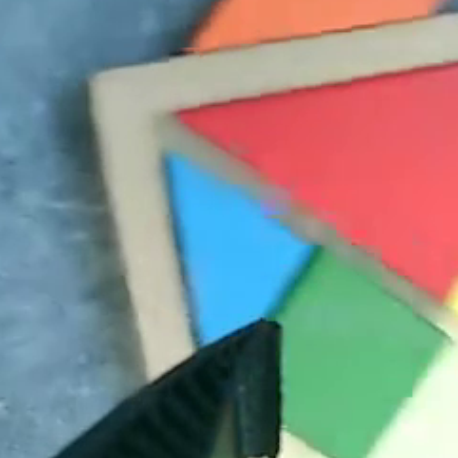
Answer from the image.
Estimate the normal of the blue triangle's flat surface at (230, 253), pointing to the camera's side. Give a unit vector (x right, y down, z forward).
[0.12, 0.17, -0.98]
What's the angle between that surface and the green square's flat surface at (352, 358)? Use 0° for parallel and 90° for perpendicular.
1 deg
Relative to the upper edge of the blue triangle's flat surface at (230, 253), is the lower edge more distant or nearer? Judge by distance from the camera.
more distant
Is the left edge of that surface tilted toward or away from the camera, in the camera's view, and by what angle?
7 deg toward the camera
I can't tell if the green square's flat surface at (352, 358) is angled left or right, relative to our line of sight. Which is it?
right
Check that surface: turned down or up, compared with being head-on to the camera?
down
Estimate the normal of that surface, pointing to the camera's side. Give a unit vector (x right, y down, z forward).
[0.12, 0.15, -0.98]
